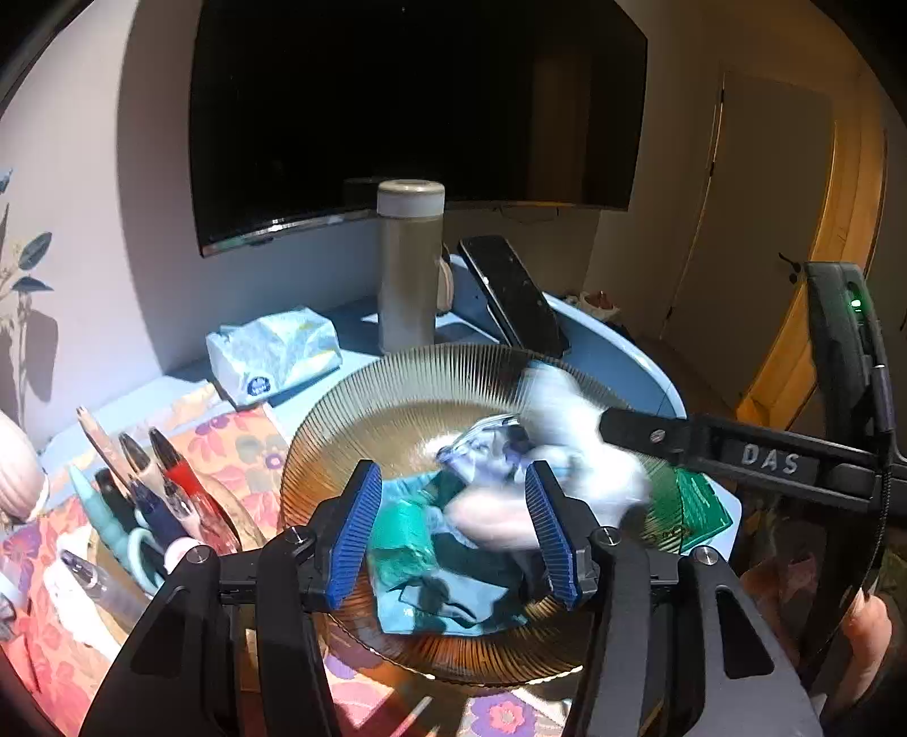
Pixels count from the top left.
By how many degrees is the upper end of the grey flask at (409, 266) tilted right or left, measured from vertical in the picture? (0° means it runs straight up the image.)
2 deg right
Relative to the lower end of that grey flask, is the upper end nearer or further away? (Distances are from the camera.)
nearer
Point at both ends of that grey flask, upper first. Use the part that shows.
(413, 179) and (407, 354)
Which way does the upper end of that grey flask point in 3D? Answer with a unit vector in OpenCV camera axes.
[0.09, -0.79, -0.61]
